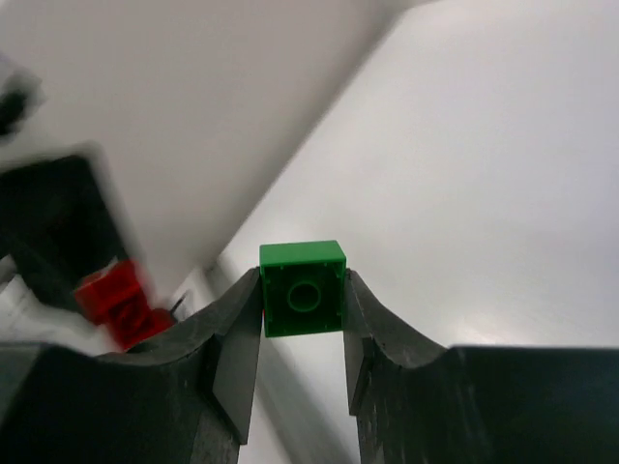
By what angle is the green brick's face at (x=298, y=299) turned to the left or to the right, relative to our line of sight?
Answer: Right by 8°.
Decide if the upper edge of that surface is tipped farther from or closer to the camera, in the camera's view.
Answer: Closer.
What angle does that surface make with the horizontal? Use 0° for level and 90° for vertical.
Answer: 77°.
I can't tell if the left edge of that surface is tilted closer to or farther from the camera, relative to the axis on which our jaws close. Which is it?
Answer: Closer.
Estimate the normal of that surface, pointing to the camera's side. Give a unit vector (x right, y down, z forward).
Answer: [0.15, 0.36, -0.92]
